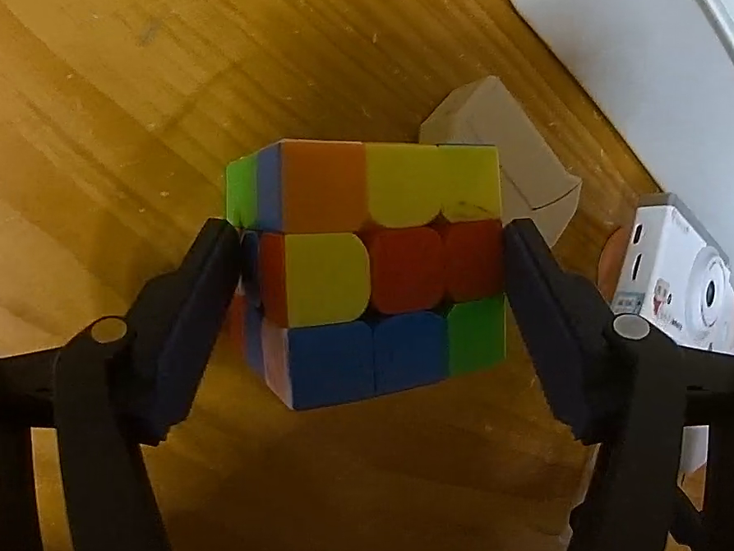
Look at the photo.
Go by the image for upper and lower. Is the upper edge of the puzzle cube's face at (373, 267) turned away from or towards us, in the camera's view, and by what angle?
5 degrees towards
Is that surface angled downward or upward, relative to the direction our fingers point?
up
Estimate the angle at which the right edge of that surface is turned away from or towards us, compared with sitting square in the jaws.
25 degrees away
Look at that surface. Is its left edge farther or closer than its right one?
closer
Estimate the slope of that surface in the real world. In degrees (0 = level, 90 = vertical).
1 degree
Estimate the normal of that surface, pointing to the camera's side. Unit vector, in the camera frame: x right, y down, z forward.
[0.44, 0.10, -0.89]
